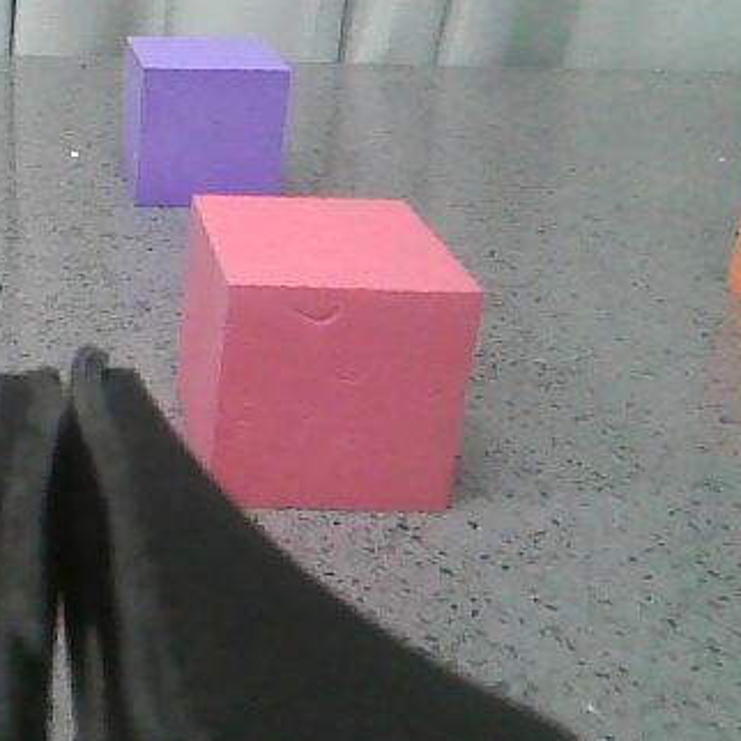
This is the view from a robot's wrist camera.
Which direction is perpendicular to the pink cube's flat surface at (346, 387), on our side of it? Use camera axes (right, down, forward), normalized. [0.21, 0.51, -0.84]
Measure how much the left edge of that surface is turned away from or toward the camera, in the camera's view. 13° toward
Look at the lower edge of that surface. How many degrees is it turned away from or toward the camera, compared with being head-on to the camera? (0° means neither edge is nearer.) 32° away
